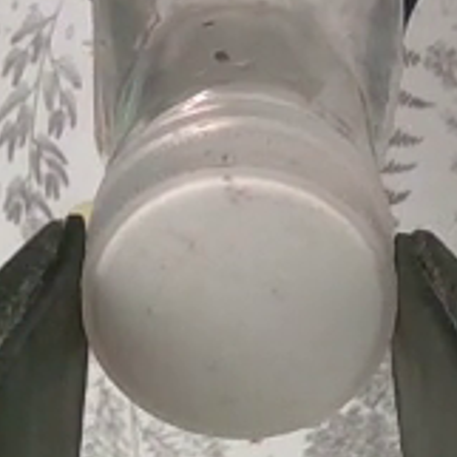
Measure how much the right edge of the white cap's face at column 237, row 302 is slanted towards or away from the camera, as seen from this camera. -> Away by 1°
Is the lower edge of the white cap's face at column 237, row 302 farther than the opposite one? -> Yes
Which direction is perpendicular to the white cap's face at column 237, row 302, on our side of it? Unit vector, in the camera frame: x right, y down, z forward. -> x=0.01, y=0.42, z=-0.91
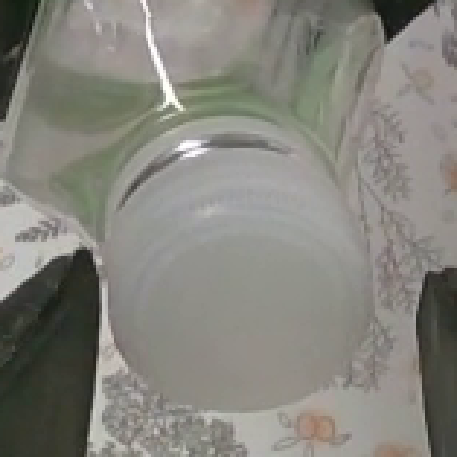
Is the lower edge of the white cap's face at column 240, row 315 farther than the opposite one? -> Yes
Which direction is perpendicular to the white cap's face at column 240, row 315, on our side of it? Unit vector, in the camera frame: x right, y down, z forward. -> x=0.14, y=0.47, z=-0.87
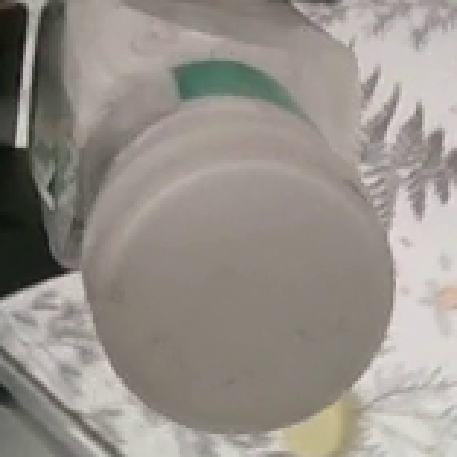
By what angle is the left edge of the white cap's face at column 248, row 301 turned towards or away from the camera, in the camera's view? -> Towards by 1°
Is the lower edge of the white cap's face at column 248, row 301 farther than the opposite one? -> Yes
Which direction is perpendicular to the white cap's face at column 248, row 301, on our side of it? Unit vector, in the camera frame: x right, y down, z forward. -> x=-0.01, y=0.26, z=-0.96
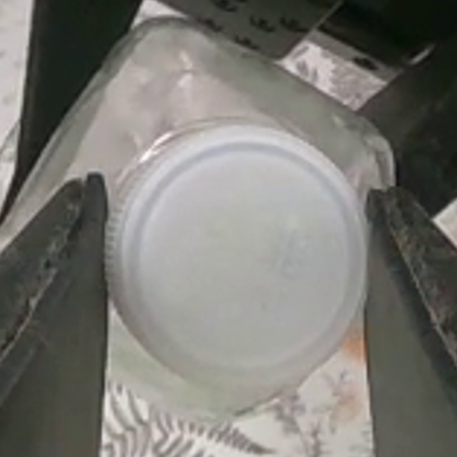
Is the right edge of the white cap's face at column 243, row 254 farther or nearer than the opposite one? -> Farther
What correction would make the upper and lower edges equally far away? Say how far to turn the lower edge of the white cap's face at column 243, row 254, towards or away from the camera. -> Turn it towards the camera by 5°
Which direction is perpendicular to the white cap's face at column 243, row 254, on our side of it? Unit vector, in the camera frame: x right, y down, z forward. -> x=0.14, y=0.06, z=-0.99
